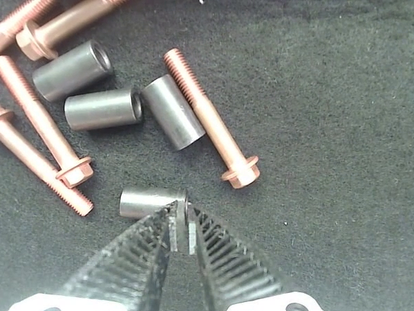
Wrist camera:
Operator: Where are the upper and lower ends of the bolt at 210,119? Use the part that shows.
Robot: 169,51 and 248,184
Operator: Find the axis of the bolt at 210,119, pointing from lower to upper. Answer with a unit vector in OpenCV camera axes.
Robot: [-0.51, -0.86, -0.03]
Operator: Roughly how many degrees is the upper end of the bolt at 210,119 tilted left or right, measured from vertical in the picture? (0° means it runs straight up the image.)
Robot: left by 31 degrees
